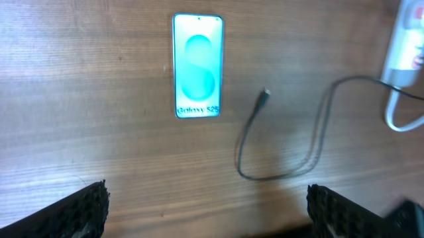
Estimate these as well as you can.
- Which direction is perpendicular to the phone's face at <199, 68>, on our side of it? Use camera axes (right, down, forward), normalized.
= [0.24, 0.30, -0.92]
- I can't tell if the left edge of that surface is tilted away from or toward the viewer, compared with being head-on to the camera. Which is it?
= toward the viewer
